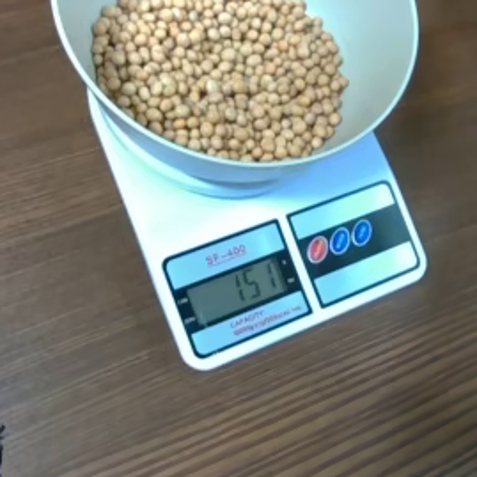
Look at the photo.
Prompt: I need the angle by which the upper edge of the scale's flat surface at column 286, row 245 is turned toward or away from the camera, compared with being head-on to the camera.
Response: 8 degrees away

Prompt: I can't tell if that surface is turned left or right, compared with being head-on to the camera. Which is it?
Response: right

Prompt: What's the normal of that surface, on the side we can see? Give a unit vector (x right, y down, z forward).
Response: (0.19, -0.14, -0.97)

